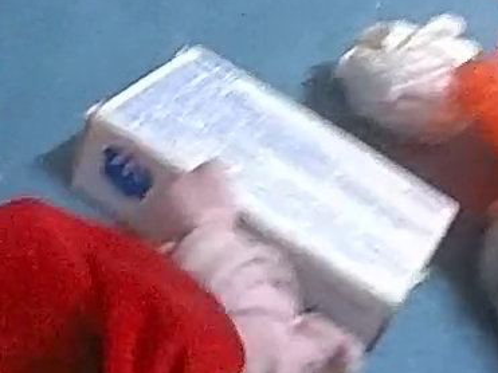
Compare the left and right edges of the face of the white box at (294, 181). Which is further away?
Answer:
the right edge
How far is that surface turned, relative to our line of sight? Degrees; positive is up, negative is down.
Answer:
49
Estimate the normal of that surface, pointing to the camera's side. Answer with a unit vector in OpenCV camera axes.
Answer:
x=0.30, y=-0.71, z=-0.64
